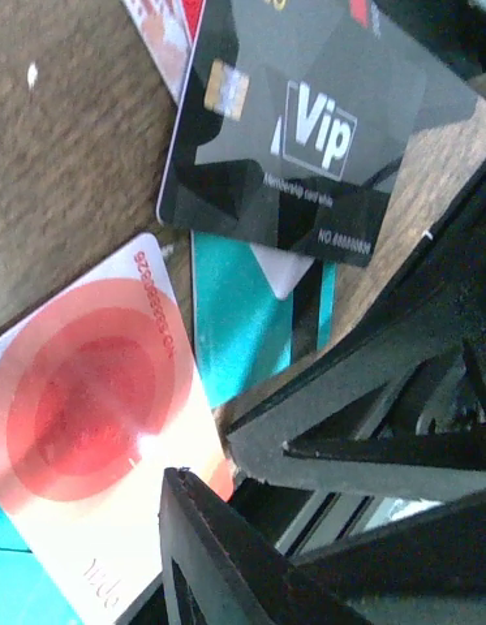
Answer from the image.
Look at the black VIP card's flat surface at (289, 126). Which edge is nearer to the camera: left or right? left
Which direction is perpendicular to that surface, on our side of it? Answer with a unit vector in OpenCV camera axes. (0.79, 0.25, -0.57)
